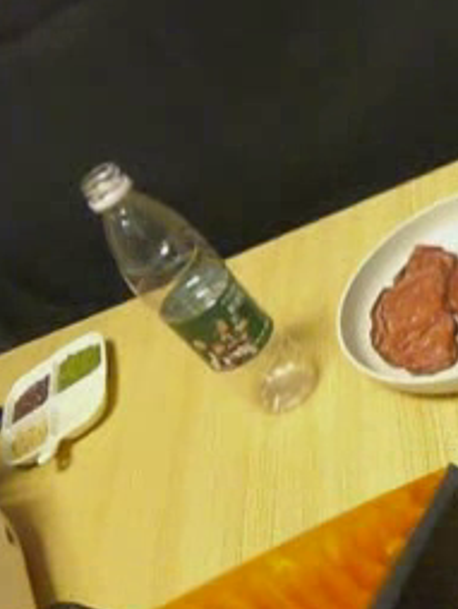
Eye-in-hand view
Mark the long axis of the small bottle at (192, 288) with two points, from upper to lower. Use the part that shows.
(90, 170) and (305, 397)

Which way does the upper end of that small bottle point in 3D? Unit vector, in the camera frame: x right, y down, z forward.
[-0.63, -0.71, -0.33]

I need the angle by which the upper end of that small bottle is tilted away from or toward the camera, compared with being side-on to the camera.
17° toward the camera

